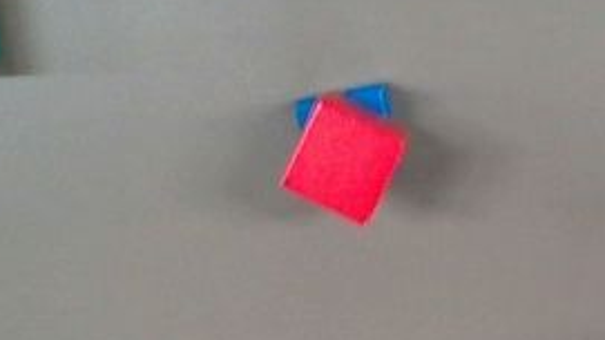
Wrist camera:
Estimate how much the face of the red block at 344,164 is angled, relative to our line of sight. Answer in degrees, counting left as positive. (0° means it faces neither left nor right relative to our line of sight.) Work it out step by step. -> Normal (right, down, forward): [-0.17, 0.15, -0.97]
Result: 7
